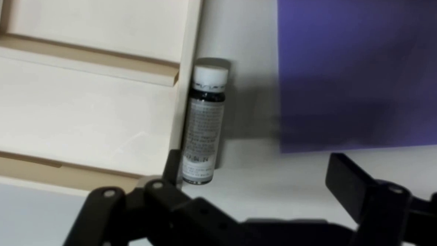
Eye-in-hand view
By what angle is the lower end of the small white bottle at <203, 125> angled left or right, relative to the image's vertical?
8 deg left
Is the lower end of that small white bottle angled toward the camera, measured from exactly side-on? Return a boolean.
false
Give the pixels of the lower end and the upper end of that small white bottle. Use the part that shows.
<196, 184> and <211, 65>
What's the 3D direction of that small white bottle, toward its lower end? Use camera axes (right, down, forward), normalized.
(-0.14, 0.95, 0.27)
